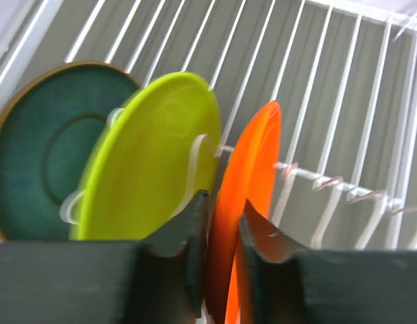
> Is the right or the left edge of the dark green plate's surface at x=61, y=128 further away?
Right.
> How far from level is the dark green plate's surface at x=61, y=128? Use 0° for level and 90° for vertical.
65 degrees.
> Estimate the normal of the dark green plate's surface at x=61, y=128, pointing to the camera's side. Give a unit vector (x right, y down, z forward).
(0.86, 0.15, -0.49)
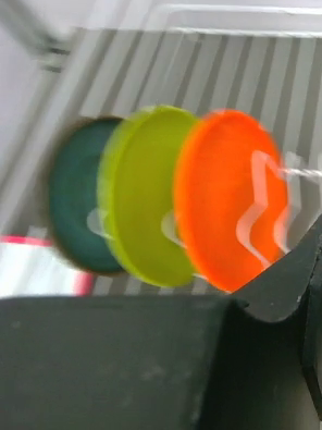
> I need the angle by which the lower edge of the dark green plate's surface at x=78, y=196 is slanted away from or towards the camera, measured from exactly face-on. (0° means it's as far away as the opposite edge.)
9 degrees towards.
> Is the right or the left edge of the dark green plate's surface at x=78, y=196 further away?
Right.
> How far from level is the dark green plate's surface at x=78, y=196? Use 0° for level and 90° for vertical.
68 degrees.
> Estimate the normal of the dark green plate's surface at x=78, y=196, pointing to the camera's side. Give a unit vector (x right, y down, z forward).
(0.69, -0.10, -0.71)
